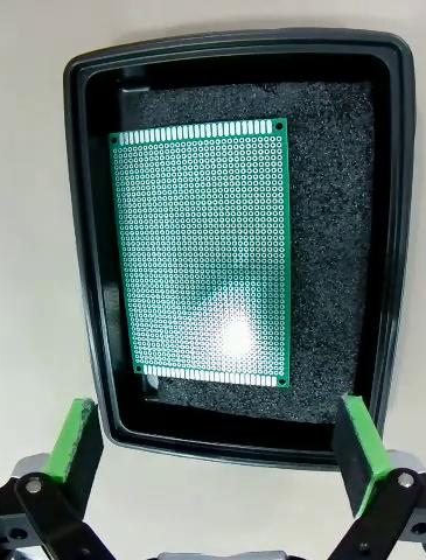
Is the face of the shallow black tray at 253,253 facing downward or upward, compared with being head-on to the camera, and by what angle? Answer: down by 12 degrees
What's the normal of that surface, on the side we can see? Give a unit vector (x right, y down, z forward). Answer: (-0.21, 0.27, -0.94)
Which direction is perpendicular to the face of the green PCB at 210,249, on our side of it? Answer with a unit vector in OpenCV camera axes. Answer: (-0.21, 0.28, -0.94)
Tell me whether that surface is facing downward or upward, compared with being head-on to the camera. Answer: down
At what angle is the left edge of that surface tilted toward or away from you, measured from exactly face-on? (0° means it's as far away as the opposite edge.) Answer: away by 13 degrees
